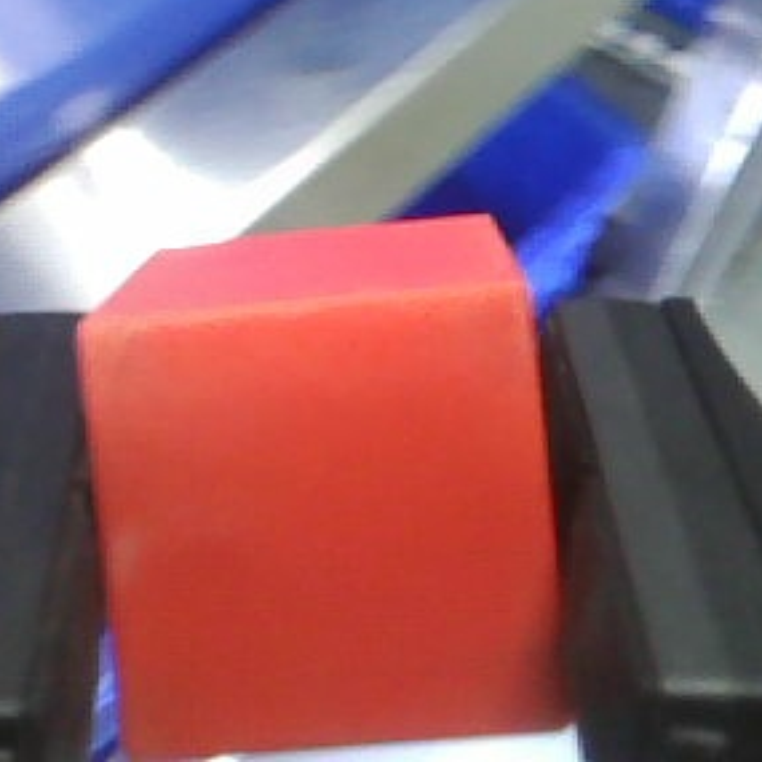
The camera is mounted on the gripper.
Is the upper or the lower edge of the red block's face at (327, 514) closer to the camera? upper
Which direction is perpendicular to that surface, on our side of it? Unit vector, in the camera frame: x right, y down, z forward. (0.09, 0.26, -0.96)
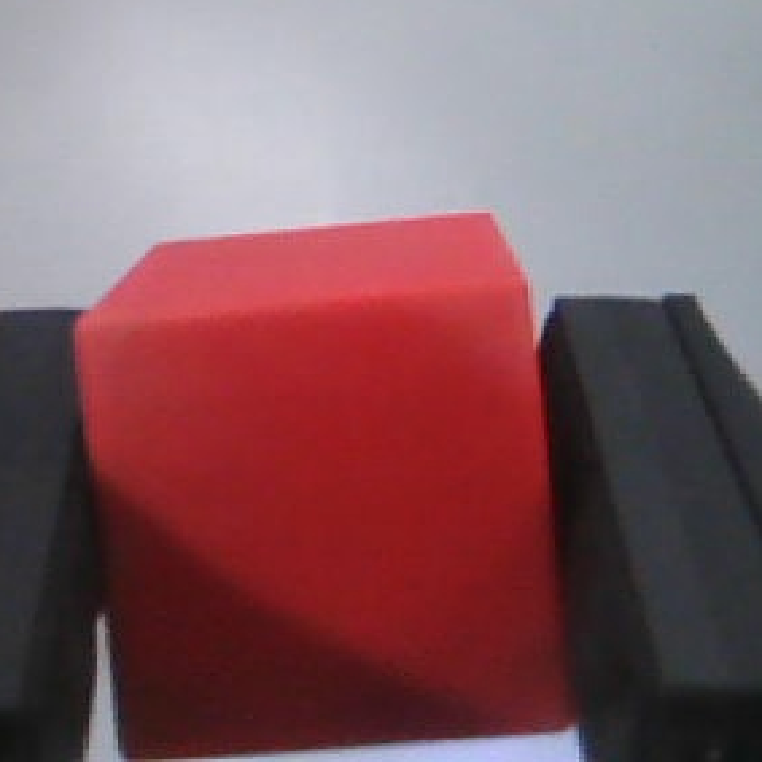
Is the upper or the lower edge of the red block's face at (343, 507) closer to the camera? upper
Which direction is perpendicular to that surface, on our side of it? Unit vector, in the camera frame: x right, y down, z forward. (0.09, 0.41, -0.91)
